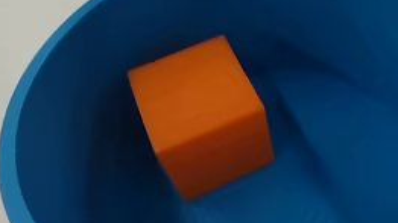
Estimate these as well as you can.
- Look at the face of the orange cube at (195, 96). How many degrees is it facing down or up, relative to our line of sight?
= Up by 35 degrees
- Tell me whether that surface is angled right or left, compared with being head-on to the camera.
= Left
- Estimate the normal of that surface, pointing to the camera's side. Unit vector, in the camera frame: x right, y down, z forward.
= (-0.20, -0.53, -0.82)
